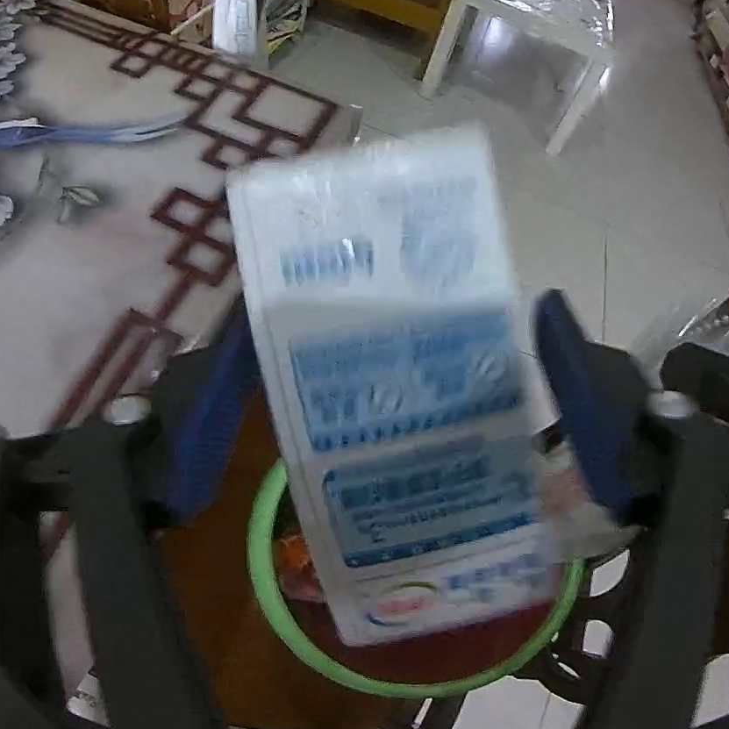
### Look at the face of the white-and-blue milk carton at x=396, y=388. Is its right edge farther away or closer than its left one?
Farther away

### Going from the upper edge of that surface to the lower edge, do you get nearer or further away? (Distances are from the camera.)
Further away

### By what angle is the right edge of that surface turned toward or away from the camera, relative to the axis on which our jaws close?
8 degrees away from the camera

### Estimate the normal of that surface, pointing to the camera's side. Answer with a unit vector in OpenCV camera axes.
(0.08, 0.23, -0.97)

